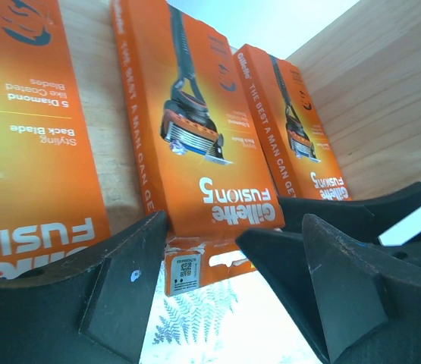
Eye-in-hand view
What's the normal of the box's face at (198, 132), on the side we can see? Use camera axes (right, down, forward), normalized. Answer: [0.60, -0.37, -0.71]
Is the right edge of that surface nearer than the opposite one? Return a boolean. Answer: False
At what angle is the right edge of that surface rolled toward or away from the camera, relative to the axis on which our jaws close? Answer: 41 degrees away
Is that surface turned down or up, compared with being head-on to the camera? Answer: Up
